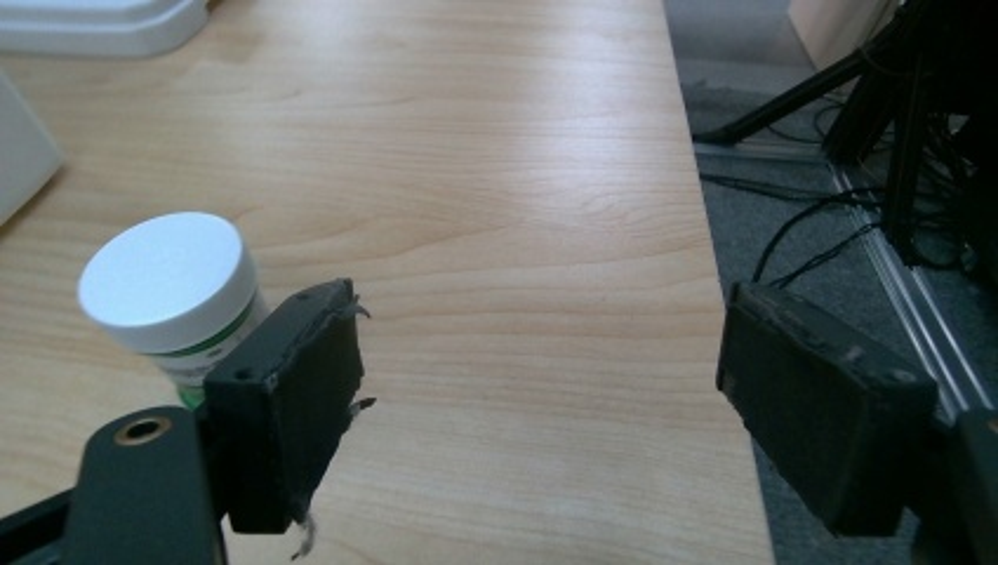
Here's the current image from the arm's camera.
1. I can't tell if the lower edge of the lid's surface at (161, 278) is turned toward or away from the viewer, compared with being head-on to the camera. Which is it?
toward
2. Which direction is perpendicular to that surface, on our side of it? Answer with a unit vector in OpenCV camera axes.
(-0.01, -0.64, -0.77)
